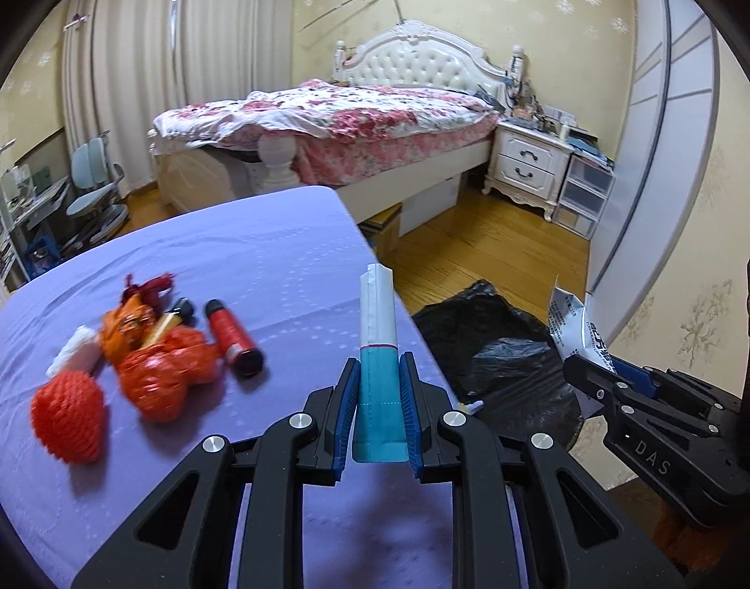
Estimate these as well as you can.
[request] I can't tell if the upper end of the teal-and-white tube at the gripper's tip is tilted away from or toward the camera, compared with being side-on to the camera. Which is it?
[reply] Away.
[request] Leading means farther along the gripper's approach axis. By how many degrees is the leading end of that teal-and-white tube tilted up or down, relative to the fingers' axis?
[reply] Up by 38 degrees.
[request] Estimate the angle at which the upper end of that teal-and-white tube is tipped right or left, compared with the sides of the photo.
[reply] Left by 1 degree.
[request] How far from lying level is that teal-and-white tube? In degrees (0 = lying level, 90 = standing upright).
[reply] 10 degrees.
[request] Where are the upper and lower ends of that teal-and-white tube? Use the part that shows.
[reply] (x=375, y=264) and (x=380, y=463)
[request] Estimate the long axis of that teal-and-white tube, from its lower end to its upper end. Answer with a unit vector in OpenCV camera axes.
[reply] (-0.02, -0.81, 0.59)
